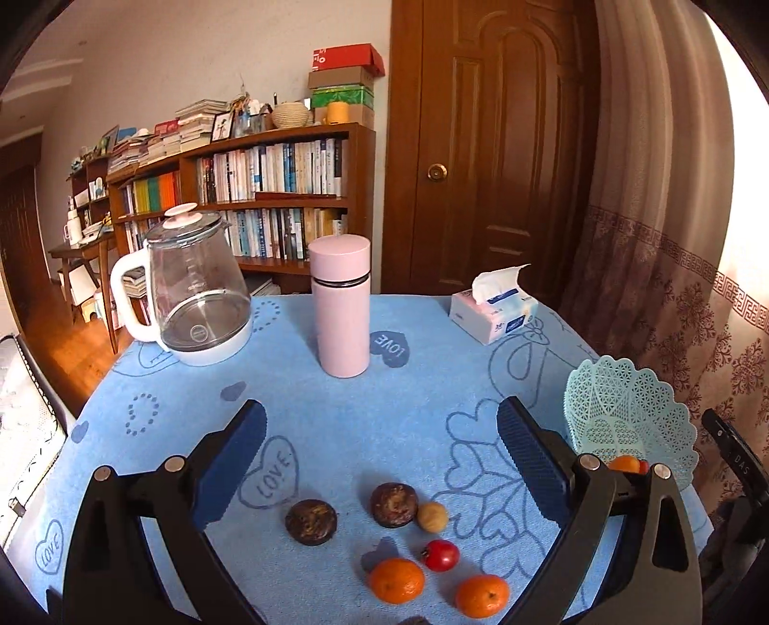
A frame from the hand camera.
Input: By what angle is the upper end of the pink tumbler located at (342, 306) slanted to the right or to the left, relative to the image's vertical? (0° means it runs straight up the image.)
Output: left by 2°
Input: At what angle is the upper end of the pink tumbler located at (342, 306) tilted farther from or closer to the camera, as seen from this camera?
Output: closer by 33°
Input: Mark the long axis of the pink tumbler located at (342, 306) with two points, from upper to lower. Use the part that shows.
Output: (340, 234) and (345, 377)
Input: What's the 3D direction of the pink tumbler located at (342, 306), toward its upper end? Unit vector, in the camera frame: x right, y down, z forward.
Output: (0.04, -0.84, -0.54)
